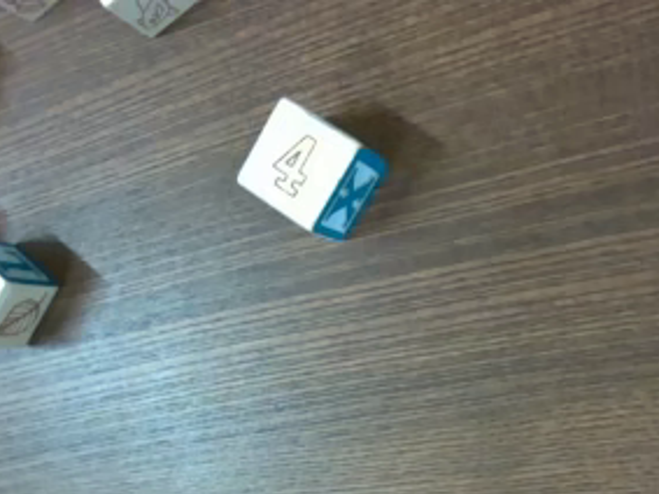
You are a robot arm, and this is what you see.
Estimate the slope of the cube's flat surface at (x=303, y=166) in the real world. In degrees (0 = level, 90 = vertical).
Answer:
2 degrees
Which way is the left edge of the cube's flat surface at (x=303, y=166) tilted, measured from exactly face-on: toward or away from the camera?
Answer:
away
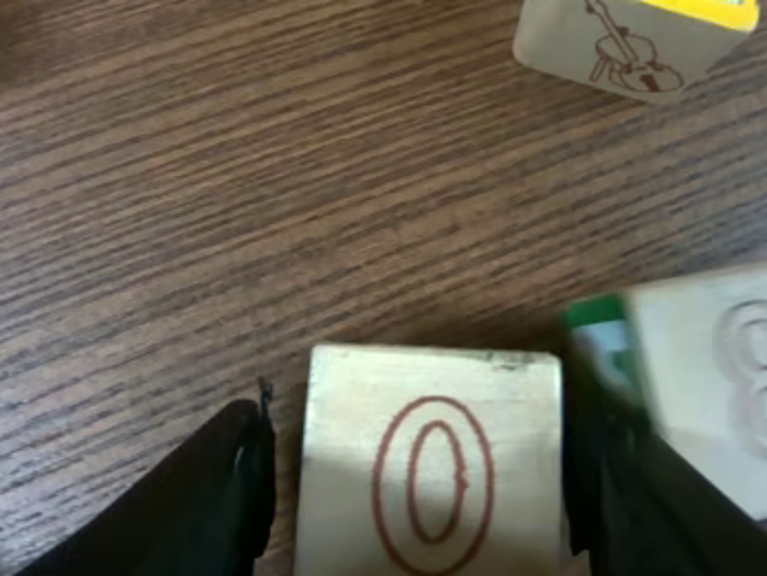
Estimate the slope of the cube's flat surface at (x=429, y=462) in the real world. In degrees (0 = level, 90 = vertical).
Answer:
4 degrees
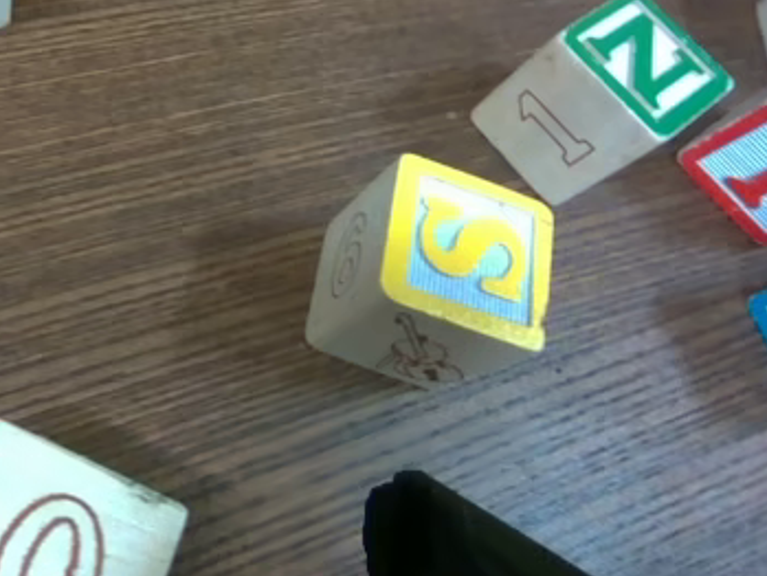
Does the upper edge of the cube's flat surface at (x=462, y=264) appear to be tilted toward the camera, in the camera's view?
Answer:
nope
